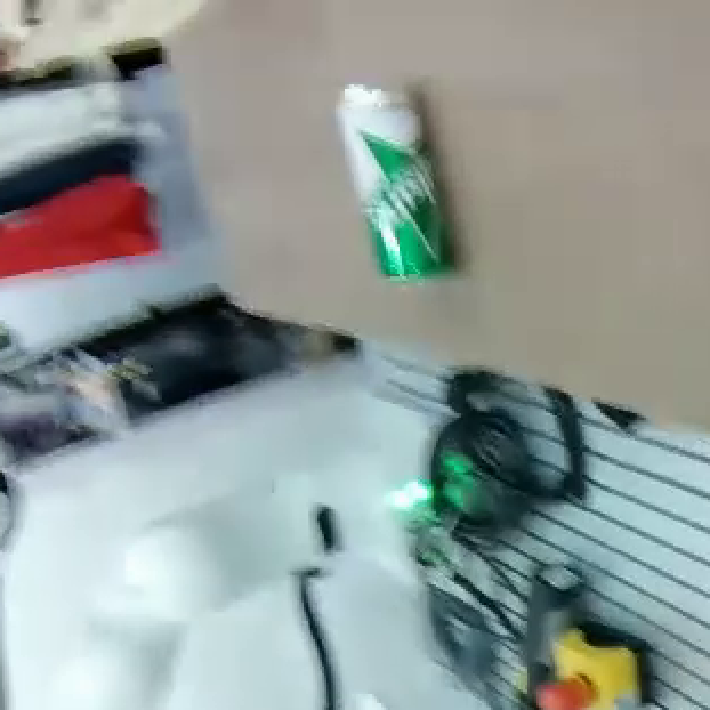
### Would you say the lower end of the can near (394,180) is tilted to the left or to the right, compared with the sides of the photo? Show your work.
Ends: lower (418,280); upper (370,82)
Result: to the right

